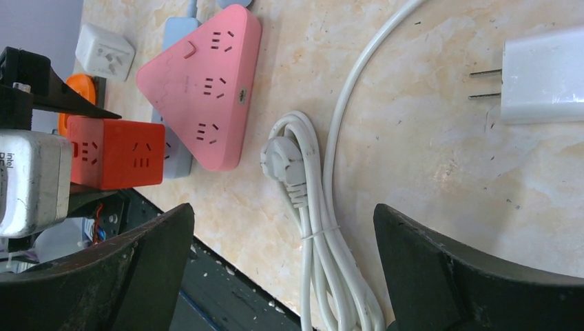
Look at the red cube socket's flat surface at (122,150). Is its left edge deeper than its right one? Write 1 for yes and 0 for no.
0
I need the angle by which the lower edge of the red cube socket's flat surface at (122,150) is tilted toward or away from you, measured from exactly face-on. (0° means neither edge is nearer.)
6 deg away
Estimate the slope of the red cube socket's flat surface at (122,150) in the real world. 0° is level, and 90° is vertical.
83 deg
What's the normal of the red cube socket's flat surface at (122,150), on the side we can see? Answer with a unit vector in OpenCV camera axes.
(0.86, 0.12, -0.50)
